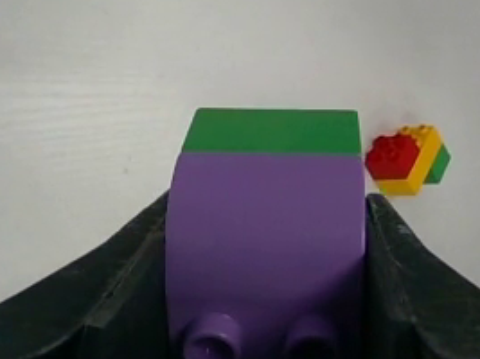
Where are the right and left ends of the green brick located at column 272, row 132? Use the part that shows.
column 360, row 133 and column 184, row 131

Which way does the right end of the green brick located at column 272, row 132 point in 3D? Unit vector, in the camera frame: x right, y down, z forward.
[1.00, 0.01, -0.05]

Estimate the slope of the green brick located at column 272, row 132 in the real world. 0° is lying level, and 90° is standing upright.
47°

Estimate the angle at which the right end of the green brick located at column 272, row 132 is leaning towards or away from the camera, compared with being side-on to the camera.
0°

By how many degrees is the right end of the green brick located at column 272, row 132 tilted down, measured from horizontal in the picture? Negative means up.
1

